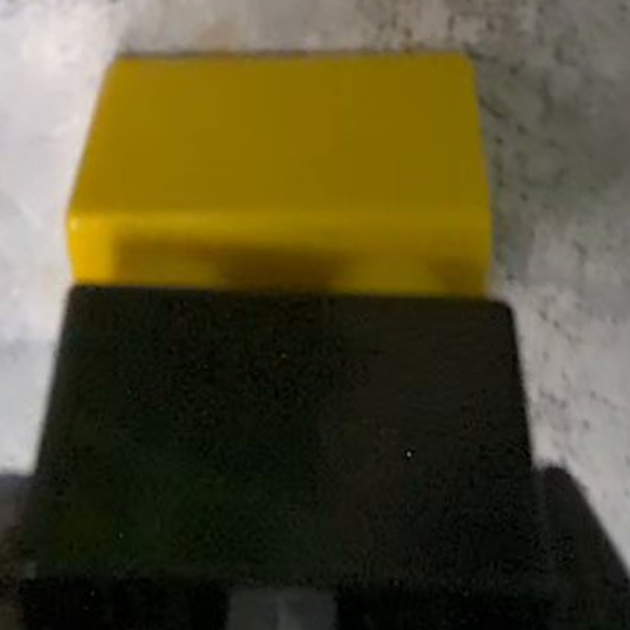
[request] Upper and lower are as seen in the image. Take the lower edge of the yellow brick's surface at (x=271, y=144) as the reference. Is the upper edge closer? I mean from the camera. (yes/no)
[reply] no
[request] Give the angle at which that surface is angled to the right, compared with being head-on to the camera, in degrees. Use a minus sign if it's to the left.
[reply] -3
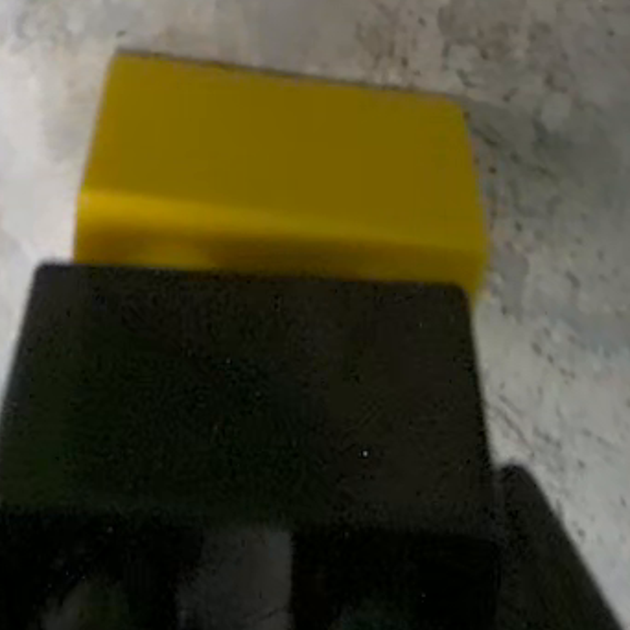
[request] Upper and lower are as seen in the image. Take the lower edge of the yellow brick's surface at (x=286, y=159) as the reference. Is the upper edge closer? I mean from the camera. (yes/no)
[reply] no
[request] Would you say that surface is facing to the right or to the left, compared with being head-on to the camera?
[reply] right
